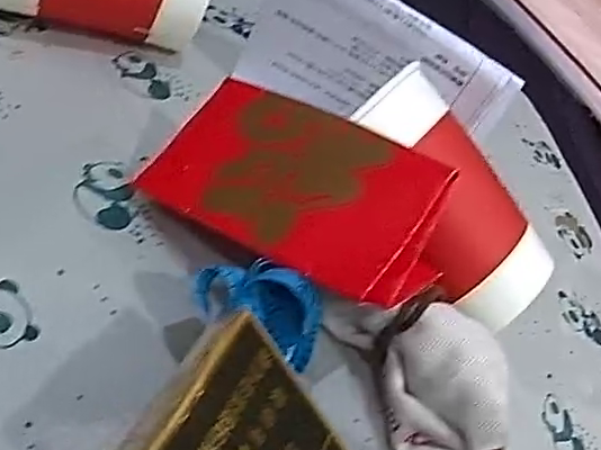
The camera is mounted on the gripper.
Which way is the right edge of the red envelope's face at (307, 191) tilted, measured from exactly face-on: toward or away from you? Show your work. Normal (right, down, forward): (-0.26, -0.51, -0.82)
Result: Toward
